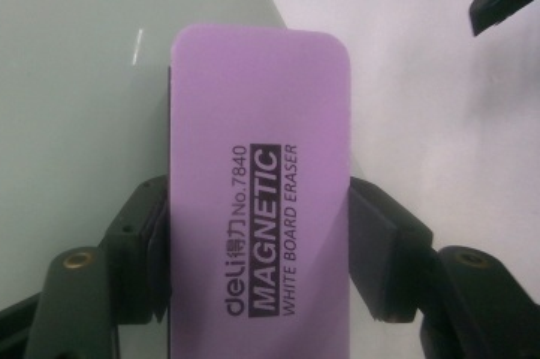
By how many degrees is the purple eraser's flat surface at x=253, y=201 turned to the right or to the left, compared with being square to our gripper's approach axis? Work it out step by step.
Normal (right, down, forward): (0.25, -0.03, -0.97)
Fingers: (-0.14, -0.30, 0.94)
Result: to the right by 7°
